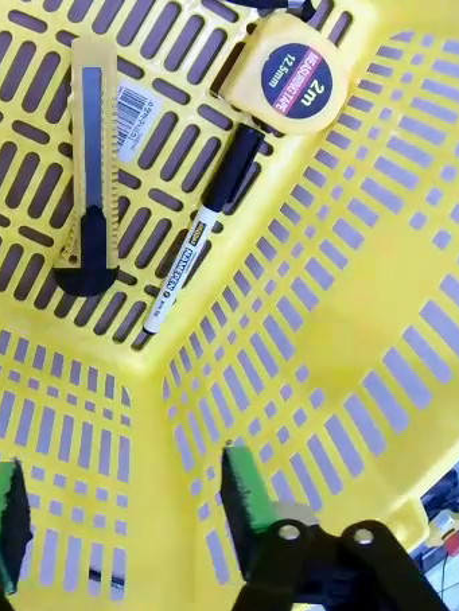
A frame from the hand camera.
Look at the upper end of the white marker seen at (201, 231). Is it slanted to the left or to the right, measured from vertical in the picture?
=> right
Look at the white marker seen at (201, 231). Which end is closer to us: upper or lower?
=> upper
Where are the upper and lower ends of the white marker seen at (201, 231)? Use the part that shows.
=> (253, 128) and (147, 332)
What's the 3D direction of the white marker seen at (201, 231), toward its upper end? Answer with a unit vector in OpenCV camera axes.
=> x=0.49, y=-0.79, z=-0.38
